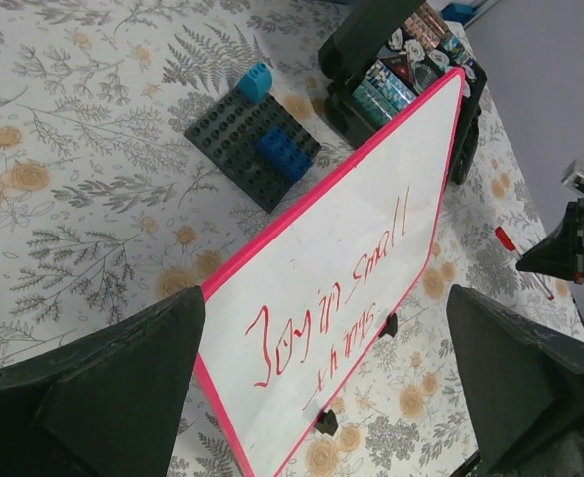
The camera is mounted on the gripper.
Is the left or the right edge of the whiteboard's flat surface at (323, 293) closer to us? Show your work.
Normal (right, down, forward): (0.78, 0.38, -0.49)
Result: Left
